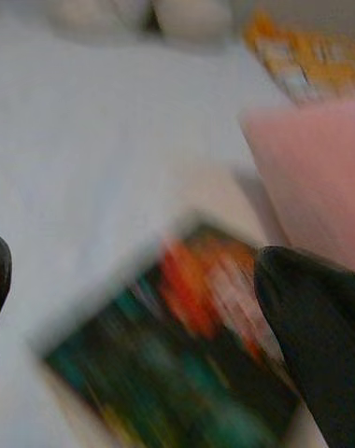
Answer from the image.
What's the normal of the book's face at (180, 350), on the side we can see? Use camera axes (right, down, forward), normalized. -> (0.22, -0.79, -0.57)
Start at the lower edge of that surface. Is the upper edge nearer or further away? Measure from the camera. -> Further away
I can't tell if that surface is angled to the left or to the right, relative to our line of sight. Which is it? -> Right
